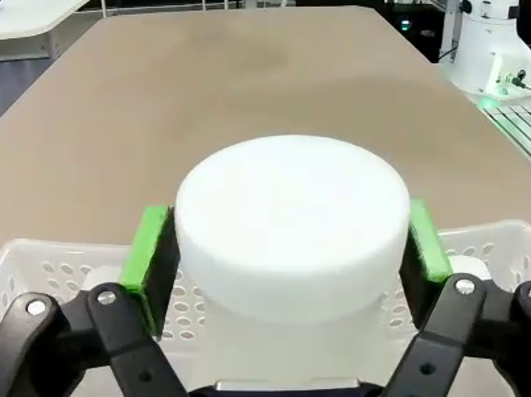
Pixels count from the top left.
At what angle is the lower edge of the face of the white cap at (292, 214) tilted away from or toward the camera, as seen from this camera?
50° toward

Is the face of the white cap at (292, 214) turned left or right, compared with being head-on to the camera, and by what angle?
0°

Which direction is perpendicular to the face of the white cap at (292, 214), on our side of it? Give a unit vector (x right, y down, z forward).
x=-0.03, y=-0.78, z=-0.62

